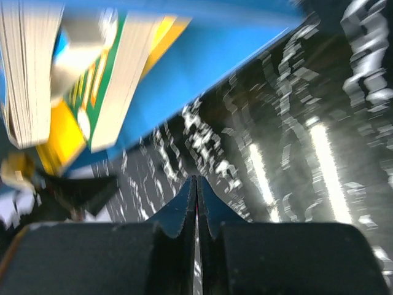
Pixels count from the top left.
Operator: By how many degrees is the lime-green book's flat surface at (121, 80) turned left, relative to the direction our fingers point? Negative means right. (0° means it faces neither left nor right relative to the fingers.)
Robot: -31
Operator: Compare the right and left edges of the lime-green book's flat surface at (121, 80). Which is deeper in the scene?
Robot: Right.
